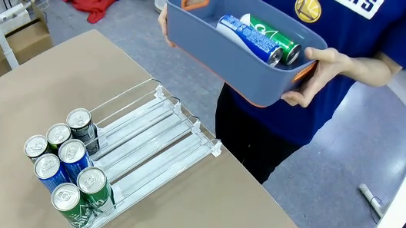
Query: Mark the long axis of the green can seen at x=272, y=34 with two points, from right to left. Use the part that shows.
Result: x=299, y=55 and x=243, y=14
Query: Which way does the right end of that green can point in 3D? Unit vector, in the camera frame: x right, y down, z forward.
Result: [0.58, 0.65, -0.49]
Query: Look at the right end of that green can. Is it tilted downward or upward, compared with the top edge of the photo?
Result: Down.
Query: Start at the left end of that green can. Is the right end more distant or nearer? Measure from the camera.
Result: Nearer.
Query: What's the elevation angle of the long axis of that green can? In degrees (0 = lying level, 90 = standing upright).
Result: 2°.
